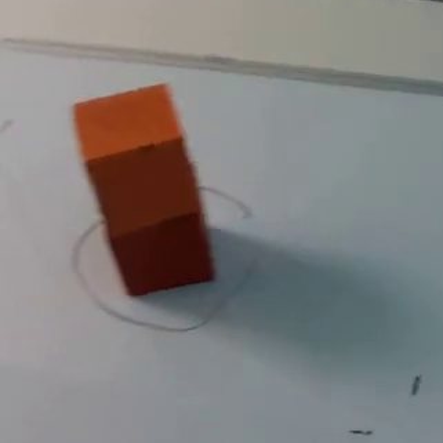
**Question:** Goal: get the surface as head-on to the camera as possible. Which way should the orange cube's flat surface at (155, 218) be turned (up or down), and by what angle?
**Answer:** turn it up by 41 deg

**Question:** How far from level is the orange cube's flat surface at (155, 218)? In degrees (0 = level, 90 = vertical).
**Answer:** 88 deg

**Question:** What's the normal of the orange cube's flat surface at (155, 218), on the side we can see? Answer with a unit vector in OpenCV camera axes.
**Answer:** (0.21, 0.65, -0.73)

